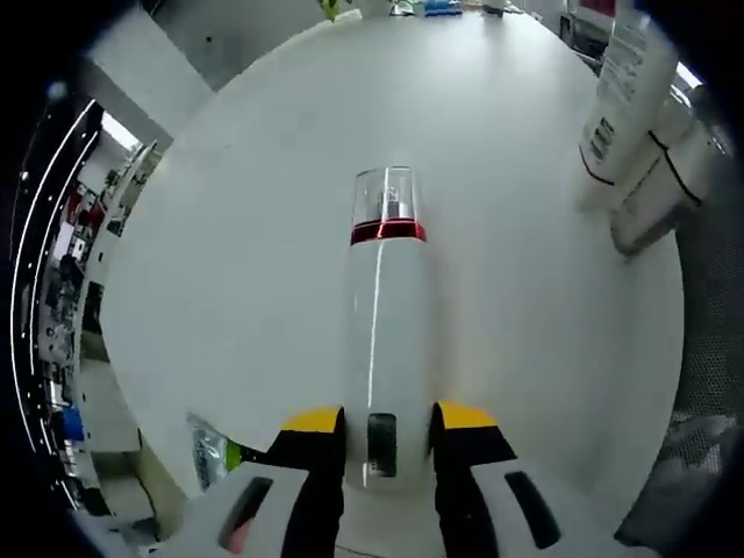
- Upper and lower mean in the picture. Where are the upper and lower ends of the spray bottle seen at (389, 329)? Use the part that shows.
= (391, 165) and (385, 491)
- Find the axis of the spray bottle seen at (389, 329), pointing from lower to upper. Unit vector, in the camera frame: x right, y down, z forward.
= x=0.04, y=-0.95, z=0.32
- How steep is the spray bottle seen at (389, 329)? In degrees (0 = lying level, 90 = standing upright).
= 0°
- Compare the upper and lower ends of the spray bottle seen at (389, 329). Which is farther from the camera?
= The upper end
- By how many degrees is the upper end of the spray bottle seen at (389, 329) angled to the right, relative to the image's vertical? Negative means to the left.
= 1
